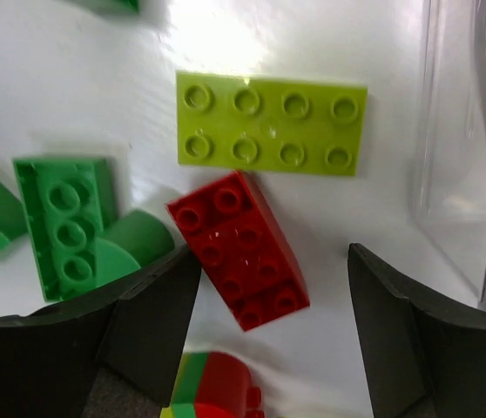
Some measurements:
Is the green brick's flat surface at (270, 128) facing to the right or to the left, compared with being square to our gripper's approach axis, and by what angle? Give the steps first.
Normal (right, down, forward): [-0.14, 0.33, -0.93]
Fingers: [0.09, -0.77, 0.63]
Result: To the left by 1 degree.
